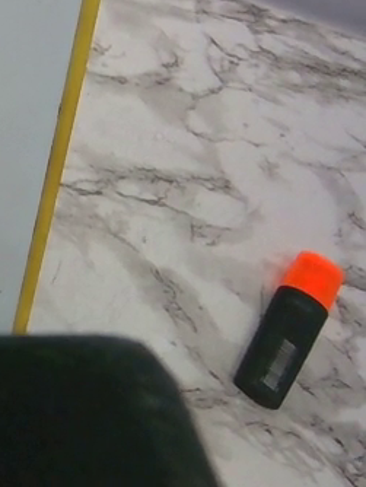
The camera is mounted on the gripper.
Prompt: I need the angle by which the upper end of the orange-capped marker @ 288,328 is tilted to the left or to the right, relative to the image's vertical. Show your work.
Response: Ends: upper 323,255; lower 253,400
Result: right by 26°

